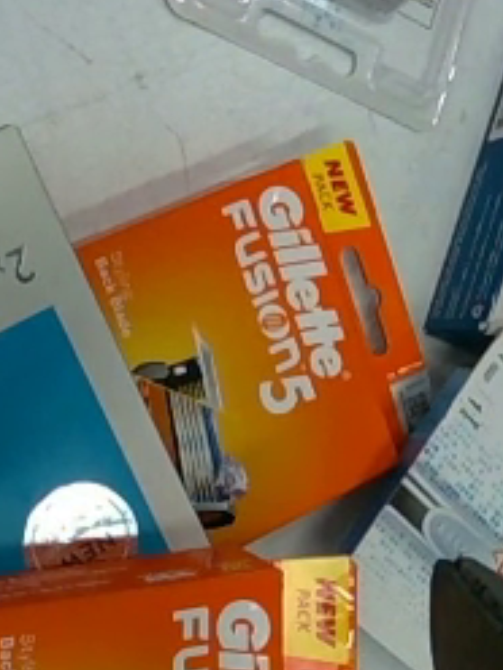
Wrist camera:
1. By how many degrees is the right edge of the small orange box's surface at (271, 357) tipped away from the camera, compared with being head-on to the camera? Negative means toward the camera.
27
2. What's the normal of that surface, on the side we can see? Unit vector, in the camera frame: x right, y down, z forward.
x=0.44, y=0.00, z=-0.90
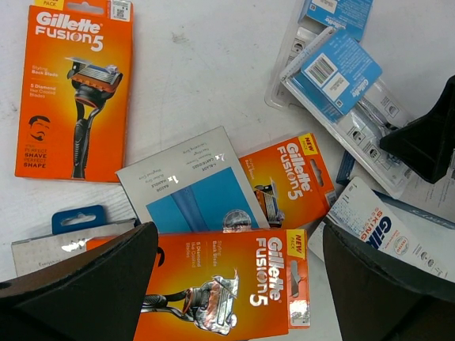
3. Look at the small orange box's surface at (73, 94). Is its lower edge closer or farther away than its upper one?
Closer.
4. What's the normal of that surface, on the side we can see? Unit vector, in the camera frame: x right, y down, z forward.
x=0.15, y=-0.13, z=-0.98
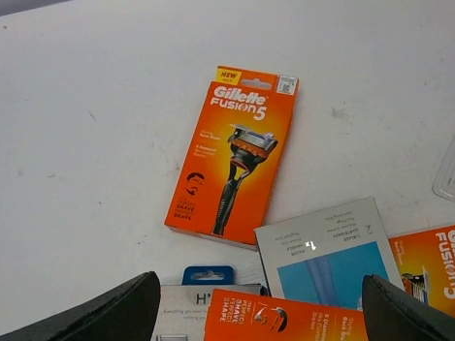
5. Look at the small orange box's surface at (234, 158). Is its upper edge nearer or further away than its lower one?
Further away.
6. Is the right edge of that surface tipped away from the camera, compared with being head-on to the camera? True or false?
False.
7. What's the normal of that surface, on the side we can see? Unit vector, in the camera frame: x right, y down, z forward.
x=-0.18, y=-0.43, z=-0.89
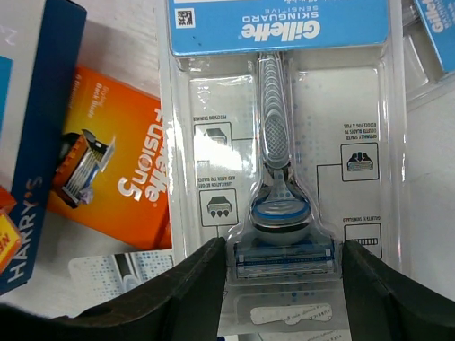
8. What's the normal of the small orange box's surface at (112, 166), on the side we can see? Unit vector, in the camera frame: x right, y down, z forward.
x=-0.18, y=0.11, z=-0.98
